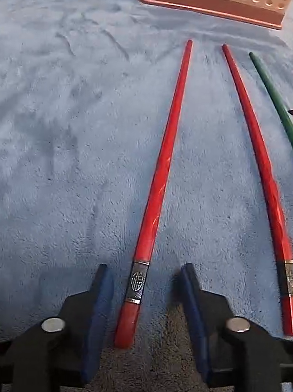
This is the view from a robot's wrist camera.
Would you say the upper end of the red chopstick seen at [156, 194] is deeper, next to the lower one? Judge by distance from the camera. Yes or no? Yes
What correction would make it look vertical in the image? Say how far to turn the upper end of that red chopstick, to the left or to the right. Turn it to the left by 13 degrees
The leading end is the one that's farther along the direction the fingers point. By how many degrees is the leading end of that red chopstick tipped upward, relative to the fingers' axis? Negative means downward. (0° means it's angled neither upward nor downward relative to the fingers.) 45
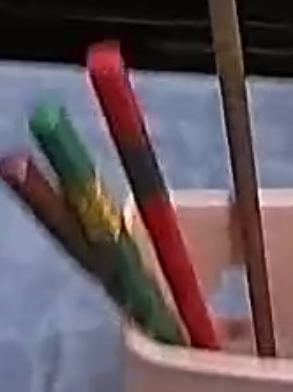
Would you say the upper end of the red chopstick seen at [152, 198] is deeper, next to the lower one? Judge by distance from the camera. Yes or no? No
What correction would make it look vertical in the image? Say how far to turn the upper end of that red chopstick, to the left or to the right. Turn it to the right by 20 degrees
